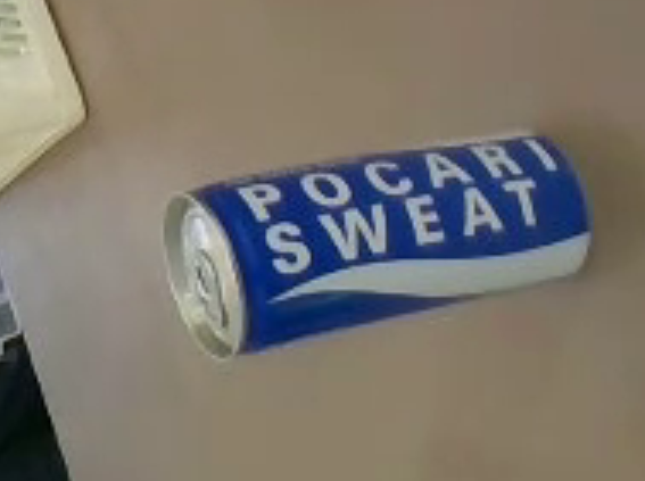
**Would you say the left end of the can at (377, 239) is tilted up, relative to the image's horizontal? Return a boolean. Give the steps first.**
Ends: left (171, 287); right (584, 200)
Result: False

